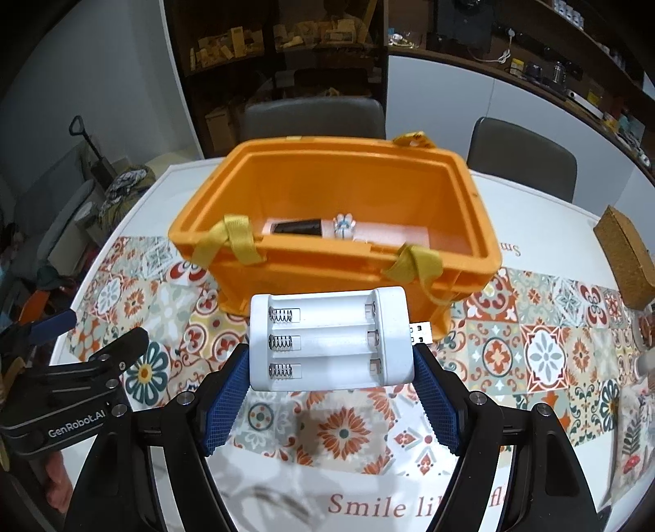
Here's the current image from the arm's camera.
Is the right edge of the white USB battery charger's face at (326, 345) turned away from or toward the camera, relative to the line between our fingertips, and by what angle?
toward the camera by 1 degree
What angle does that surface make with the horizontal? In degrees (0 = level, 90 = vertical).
15 degrees
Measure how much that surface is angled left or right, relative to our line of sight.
left by 2 degrees
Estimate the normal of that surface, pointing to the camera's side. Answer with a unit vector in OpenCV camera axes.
x=-0.03, y=-0.38, z=-0.92
